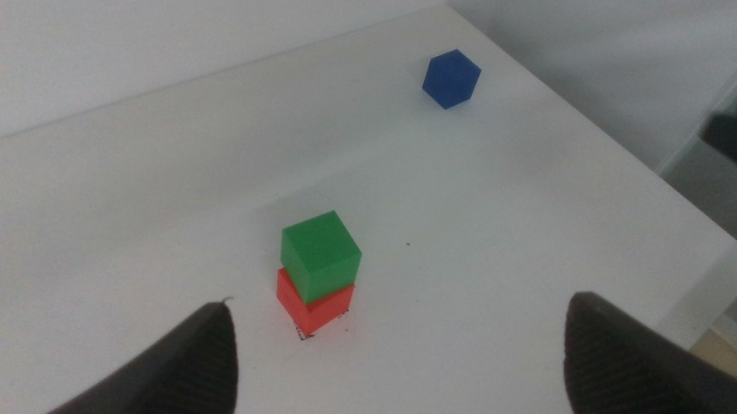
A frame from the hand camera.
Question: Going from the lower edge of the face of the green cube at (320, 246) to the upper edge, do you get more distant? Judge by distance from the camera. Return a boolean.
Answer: true

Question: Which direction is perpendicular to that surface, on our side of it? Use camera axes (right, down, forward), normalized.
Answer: x=0.17, y=-0.56, z=-0.81

